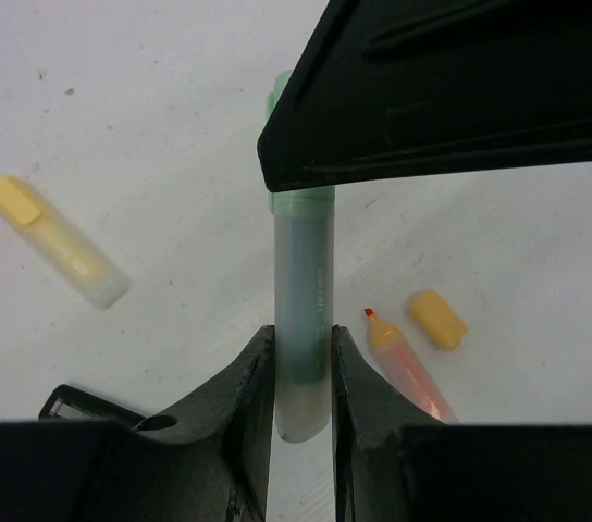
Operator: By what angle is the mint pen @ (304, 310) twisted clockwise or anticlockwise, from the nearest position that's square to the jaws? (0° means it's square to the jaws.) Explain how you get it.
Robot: Ends: upper (307, 186); lower (301, 442)
Axis, lower to upper (right, down, forward): (0.03, -1.00, -0.07)
Fingers: (0.05, -0.74, 0.67)
Result: Clockwise by 2°
